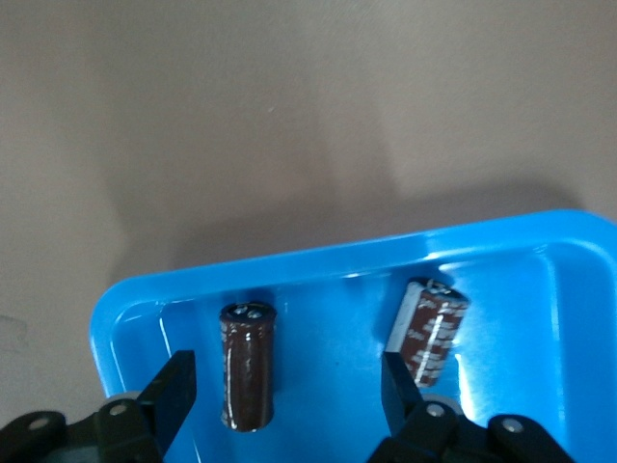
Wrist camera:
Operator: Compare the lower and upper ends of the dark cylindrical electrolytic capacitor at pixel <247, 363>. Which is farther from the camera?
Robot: the lower end
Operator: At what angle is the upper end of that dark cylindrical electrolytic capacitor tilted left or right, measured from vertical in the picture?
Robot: 0 deg
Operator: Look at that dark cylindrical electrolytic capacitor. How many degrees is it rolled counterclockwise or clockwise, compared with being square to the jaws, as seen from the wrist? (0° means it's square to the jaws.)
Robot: clockwise by 3 deg
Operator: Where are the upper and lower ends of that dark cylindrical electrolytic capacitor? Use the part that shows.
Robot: <247, 302> and <247, 431>
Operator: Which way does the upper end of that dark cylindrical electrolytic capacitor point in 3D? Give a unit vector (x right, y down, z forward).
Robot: x=0.04, y=-0.98, z=-0.19
